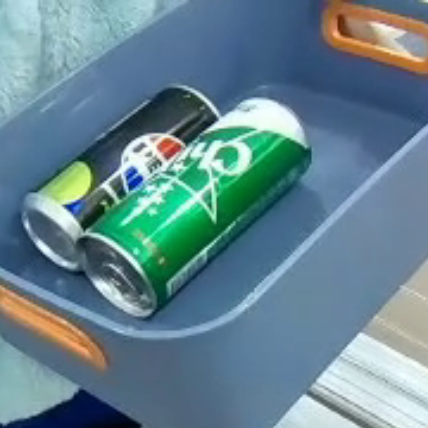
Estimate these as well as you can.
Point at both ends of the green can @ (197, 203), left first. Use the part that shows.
(98, 288) and (299, 121)
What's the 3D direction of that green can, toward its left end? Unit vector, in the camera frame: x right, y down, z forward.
[-0.66, 0.58, -0.48]
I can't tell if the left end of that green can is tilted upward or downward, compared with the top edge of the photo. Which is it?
down
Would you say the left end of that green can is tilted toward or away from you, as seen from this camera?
toward
